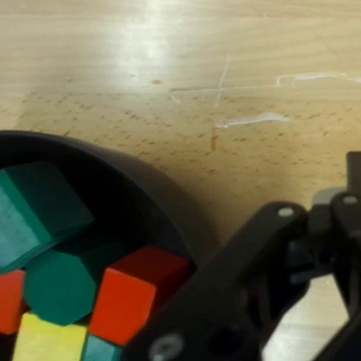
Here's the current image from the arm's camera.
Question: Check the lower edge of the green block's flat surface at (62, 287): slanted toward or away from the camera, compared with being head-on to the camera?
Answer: Away

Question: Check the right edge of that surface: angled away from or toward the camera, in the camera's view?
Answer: Toward

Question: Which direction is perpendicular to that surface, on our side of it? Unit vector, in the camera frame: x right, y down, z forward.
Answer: x=-0.46, y=0.12, z=-0.88

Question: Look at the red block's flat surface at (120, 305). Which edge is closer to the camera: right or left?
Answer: Right

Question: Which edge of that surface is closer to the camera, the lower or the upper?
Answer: Upper

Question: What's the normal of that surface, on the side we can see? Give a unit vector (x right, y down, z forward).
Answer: x=-0.45, y=0.14, z=-0.88

